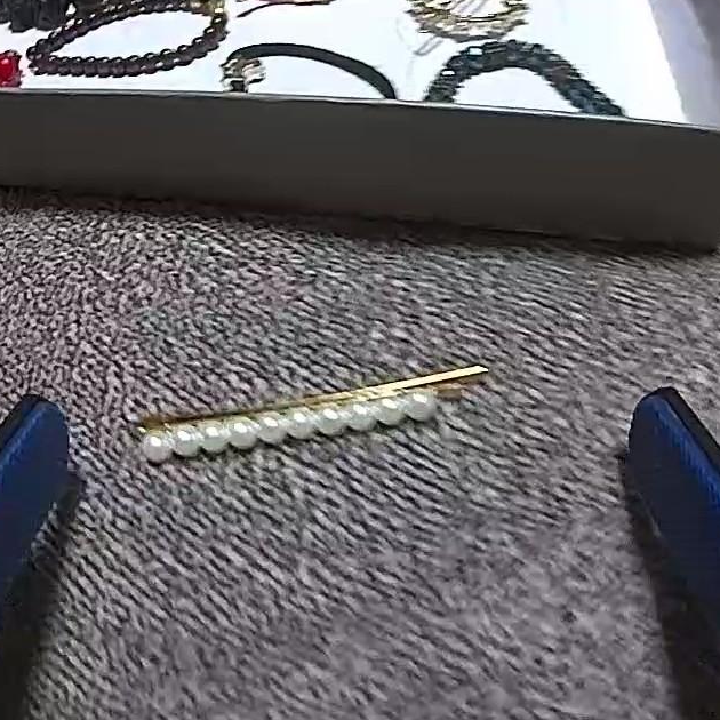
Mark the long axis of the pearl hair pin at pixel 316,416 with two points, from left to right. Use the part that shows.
141,443 and 491,381
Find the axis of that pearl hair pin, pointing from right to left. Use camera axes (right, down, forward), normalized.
(-0.98, 0.19, -0.06)
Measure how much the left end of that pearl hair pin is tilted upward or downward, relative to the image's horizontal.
10 degrees downward.
